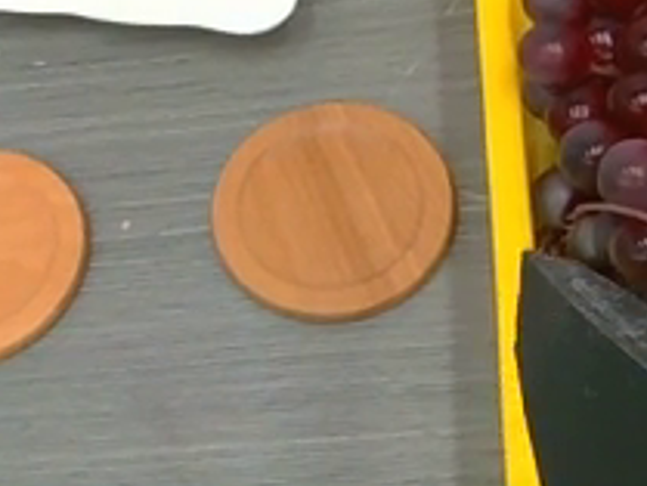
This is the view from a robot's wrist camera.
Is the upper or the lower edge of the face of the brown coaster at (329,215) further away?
Upper

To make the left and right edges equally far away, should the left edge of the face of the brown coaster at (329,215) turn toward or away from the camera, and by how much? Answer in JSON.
{"turn": "toward", "degrees": 6}

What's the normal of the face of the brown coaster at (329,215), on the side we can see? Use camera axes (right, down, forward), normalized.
x=-0.10, y=-0.45, z=-0.89

